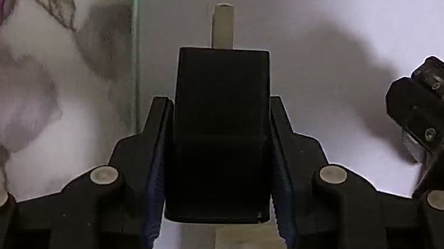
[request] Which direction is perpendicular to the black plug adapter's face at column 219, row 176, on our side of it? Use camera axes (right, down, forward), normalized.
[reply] (0.04, 0.25, -0.97)
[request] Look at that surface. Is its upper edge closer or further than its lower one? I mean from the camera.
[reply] Closer
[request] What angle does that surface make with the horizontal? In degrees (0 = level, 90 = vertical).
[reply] 22°
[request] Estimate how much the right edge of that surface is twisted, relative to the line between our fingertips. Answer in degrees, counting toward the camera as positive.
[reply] 0
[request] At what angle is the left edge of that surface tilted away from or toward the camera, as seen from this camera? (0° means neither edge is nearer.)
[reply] 2° toward
